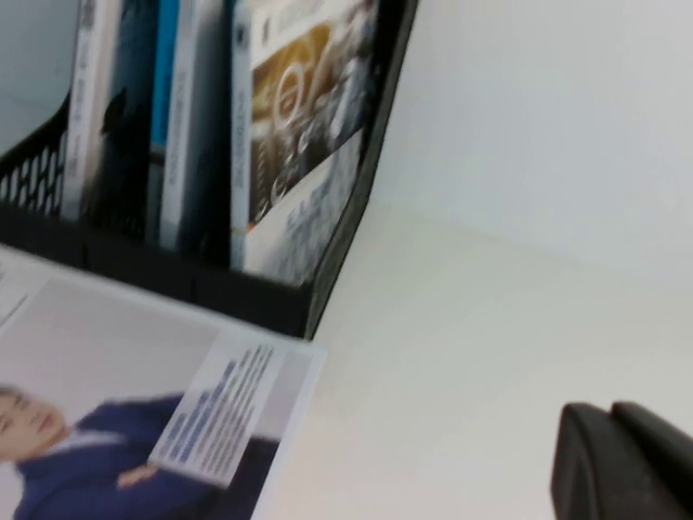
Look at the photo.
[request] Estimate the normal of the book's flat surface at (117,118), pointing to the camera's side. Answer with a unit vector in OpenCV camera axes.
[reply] x=0.92, y=0.36, z=-0.17
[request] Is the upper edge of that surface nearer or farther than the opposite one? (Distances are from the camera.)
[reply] Nearer.
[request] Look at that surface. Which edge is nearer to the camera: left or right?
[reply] The left edge.
